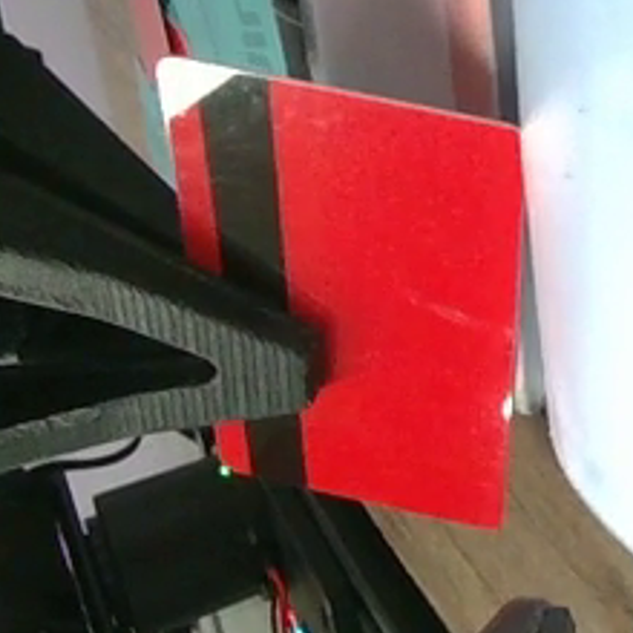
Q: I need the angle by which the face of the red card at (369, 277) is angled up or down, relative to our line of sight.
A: down by 38°
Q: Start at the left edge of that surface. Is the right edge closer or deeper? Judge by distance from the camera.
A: closer
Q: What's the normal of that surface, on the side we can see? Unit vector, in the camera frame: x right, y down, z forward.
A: x=-0.42, y=0.59, z=-0.69
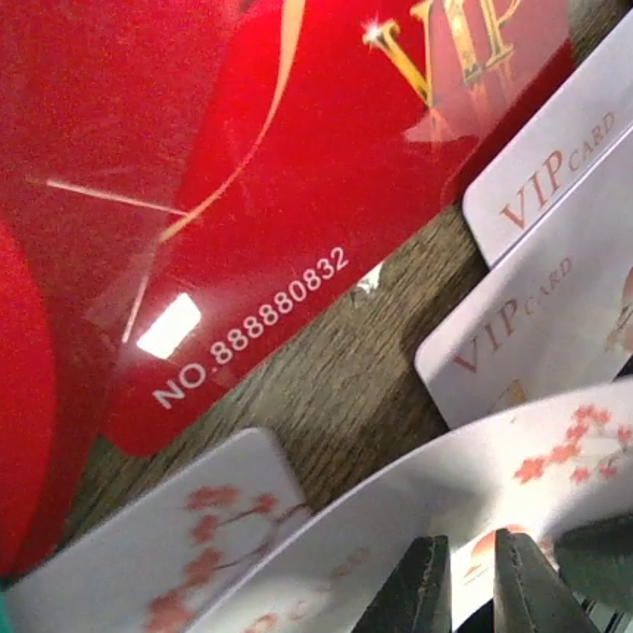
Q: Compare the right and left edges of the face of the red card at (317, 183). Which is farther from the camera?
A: the right edge
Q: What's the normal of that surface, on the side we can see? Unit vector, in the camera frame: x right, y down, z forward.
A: x=0.54, y=0.23, z=-0.81
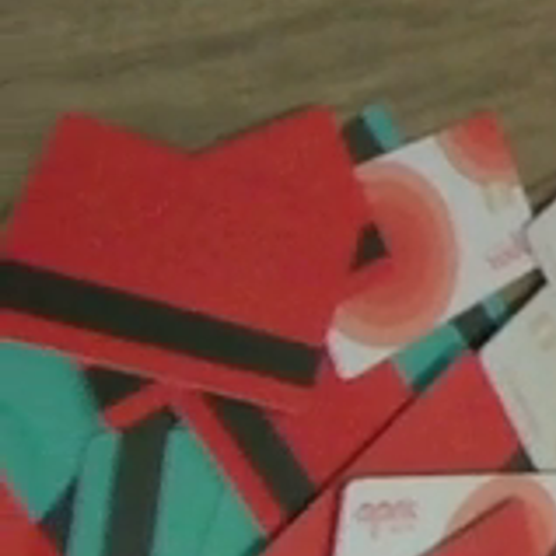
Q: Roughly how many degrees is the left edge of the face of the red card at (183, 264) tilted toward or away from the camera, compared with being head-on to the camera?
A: toward the camera by 32°
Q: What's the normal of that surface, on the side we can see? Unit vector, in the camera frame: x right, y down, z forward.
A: x=0.57, y=-0.14, z=-0.81
